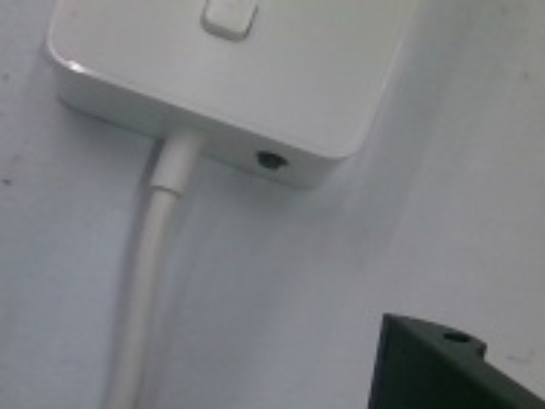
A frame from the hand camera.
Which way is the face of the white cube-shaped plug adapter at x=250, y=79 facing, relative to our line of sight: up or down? Up.
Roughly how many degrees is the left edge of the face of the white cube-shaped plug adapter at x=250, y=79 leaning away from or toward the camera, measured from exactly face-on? Toward the camera by 11°.
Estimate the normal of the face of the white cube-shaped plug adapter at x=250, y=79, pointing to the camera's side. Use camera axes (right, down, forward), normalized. x=0.21, y=-0.21, z=-0.96
